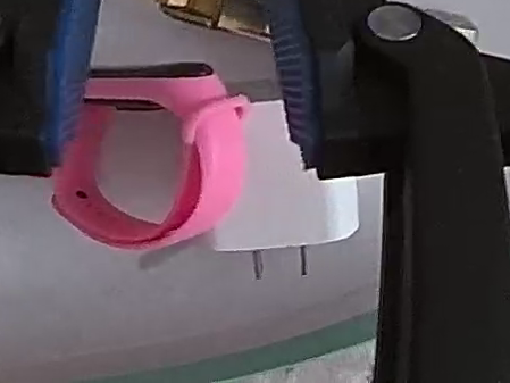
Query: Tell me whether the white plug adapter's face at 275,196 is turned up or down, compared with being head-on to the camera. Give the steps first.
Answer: Normal (right, down, forward): (-0.03, 0.39, -0.92)
Result: Down
